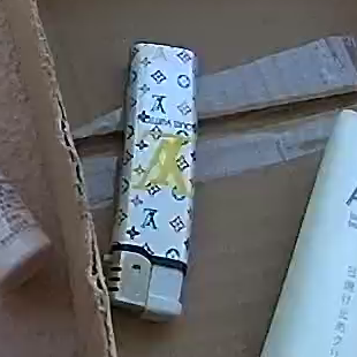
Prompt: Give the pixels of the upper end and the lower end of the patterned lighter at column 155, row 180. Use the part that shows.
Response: column 164, row 43 and column 134, row 317

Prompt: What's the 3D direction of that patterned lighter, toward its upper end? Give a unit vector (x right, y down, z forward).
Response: (0.09, -0.91, 0.41)

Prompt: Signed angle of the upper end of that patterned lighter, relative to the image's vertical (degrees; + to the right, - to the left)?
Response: 6

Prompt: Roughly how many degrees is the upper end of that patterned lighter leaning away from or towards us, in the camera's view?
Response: 24° away from us.

